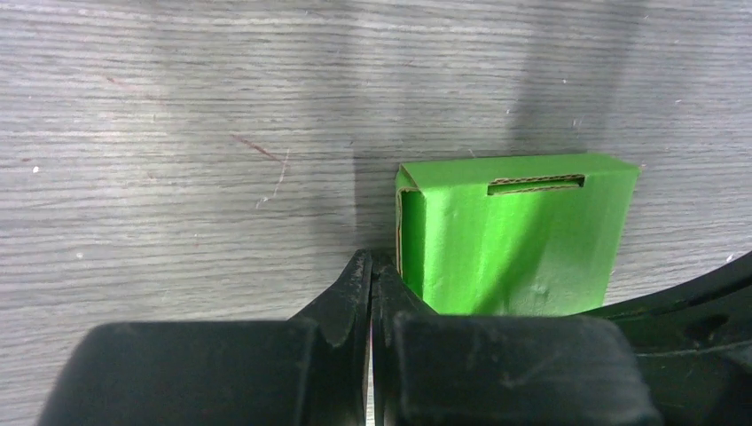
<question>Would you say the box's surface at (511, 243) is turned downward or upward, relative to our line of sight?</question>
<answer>down</answer>
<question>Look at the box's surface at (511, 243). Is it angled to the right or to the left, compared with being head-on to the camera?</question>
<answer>right</answer>
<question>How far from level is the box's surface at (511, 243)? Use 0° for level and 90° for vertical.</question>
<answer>2°</answer>
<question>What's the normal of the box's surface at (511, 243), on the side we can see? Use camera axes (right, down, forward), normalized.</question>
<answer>(0.22, 0.36, -0.91)</answer>
